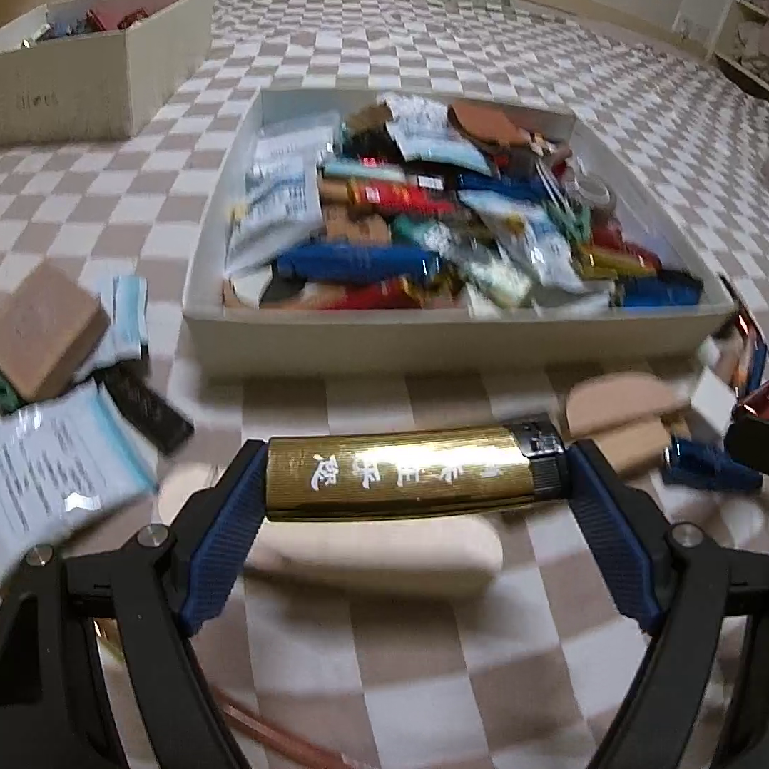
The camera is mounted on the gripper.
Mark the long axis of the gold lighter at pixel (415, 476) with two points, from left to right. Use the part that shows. (263, 479) and (566, 461)
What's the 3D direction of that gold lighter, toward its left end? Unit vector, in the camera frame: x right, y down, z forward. (-1.00, 0.04, 0.00)
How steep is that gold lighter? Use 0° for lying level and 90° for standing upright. 7 deg
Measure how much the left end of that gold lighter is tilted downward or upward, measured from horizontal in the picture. downward by 3 deg
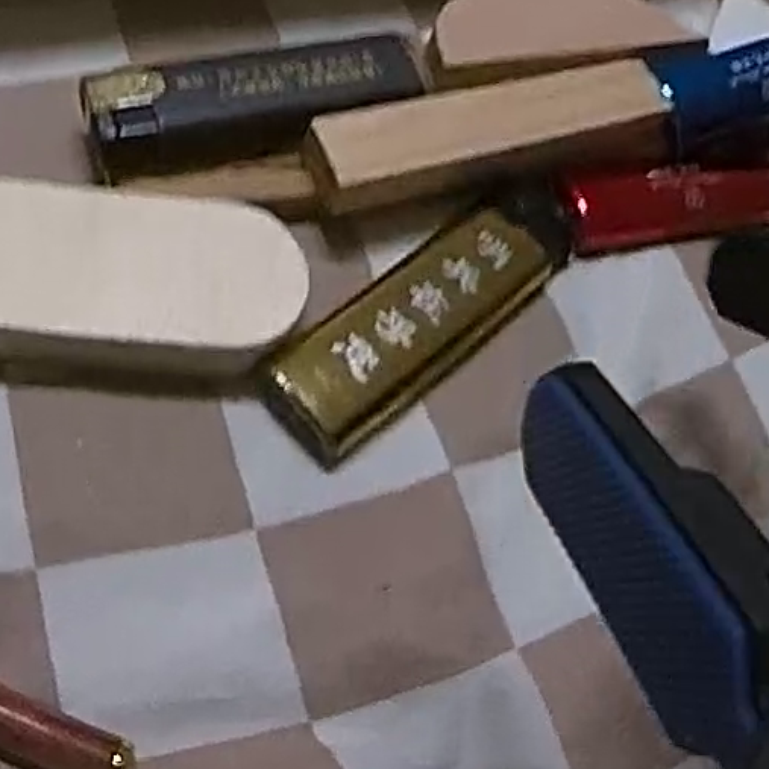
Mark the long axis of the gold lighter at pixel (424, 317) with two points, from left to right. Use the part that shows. (284, 426) and (558, 202)
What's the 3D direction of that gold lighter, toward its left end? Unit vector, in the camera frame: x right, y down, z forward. (-0.69, 0.55, -0.47)
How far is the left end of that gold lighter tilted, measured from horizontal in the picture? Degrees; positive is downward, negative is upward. 39
